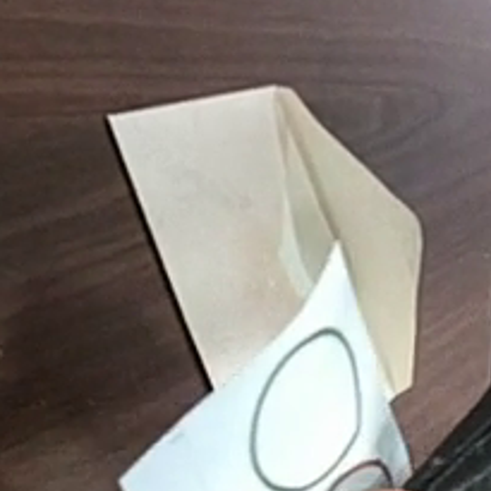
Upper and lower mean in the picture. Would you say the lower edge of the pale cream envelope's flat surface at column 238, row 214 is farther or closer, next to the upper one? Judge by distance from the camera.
Closer.
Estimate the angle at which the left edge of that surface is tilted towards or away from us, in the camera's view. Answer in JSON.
{"direction": "towards", "degrees": 48}
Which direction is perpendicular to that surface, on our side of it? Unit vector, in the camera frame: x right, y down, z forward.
x=0.71, y=-0.26, z=-0.65
